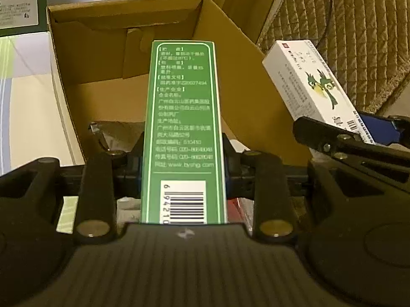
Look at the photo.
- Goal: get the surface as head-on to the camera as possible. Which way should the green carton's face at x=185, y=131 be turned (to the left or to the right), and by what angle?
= Turn it to the left by 2 deg
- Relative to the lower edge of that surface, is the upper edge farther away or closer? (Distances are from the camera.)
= Farther away
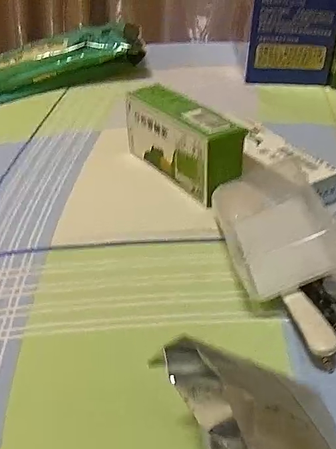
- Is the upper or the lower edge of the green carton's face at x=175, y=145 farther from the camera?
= The lower edge
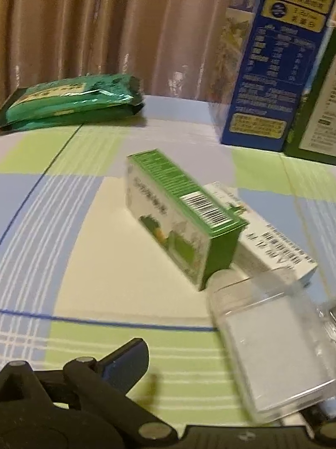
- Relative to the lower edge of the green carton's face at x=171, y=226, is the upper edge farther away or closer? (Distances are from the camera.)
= Closer
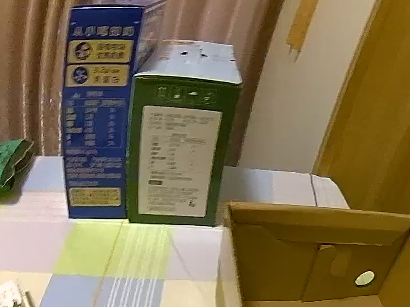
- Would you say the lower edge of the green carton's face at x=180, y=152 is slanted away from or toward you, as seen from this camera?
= Away from me
